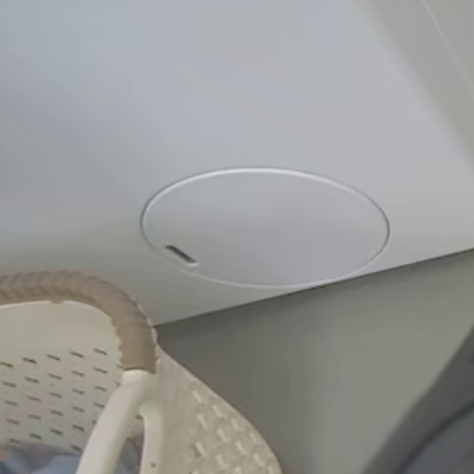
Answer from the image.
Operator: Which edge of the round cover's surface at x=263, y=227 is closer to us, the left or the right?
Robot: the right edge
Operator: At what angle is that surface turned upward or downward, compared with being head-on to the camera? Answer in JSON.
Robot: {"direction": "down", "degrees": 58}
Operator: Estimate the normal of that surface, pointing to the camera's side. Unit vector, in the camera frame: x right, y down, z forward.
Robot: (-0.11, 0.85, -0.52)
